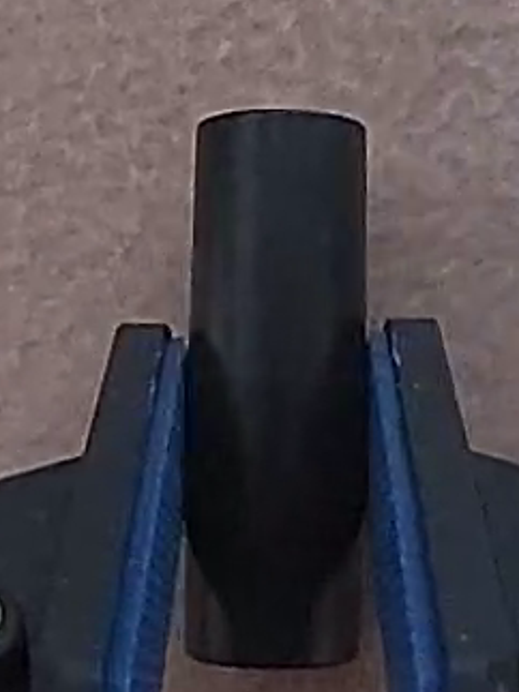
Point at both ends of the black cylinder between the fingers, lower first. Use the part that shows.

<272, 668> and <277, 110>

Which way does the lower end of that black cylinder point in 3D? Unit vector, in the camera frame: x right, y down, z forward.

(-0.01, 1.00, -0.09)

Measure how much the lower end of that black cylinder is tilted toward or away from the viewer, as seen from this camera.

Toward the viewer by 4°.

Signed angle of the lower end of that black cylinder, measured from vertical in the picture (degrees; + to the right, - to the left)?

-1

